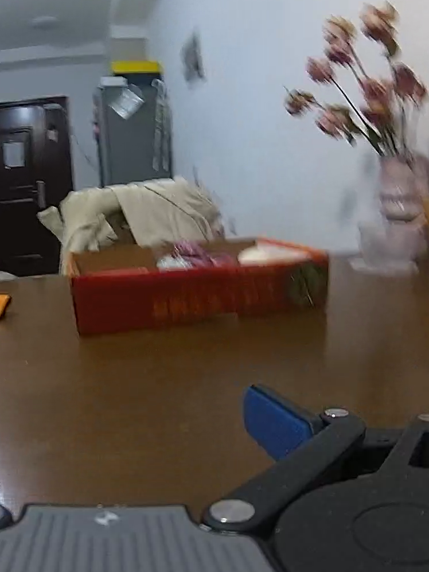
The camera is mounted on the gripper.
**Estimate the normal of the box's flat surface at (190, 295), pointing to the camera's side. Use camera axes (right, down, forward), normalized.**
[0.32, 0.25, -0.92]

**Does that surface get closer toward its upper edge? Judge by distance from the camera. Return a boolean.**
true

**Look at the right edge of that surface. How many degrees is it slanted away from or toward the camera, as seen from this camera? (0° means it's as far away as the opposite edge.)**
away by 16°

